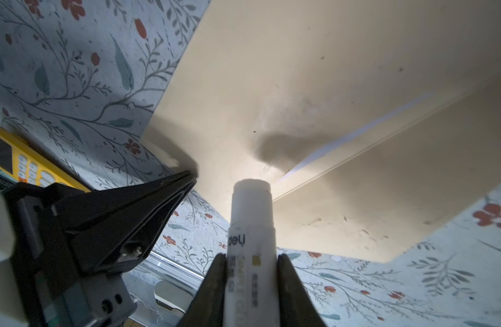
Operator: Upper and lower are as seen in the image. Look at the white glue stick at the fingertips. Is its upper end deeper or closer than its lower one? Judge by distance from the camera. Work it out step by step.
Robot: Ends: upper (x=251, y=179); lower (x=251, y=326)
Axis, lower to upper (right, down, forward): [0.00, -0.83, 0.56]
Result: Deeper
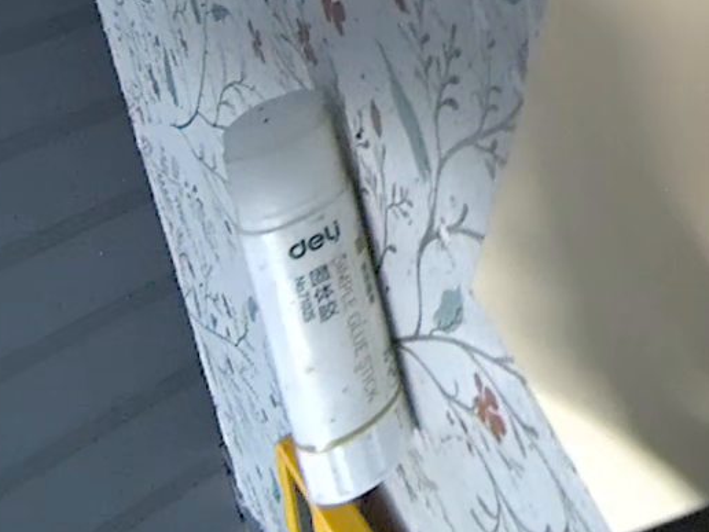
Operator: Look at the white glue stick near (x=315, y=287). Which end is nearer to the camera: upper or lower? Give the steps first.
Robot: Ends: upper (x=266, y=100); lower (x=369, y=490)
Axis, lower to upper (right, down, forward): [-0.32, -0.86, -0.40]
Result: Upper
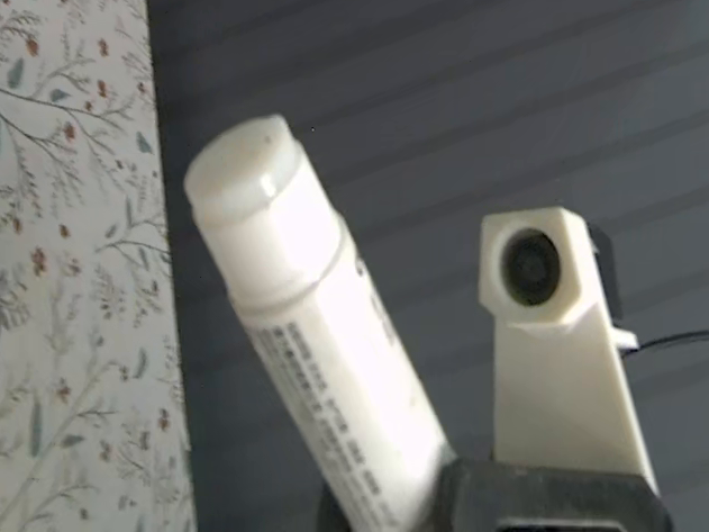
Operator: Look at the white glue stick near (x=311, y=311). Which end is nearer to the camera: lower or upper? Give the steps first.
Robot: Ends: upper (x=220, y=135); lower (x=421, y=523)
Axis, lower to upper (right, down, forward): [-0.42, -0.71, -0.57]
Result: Upper
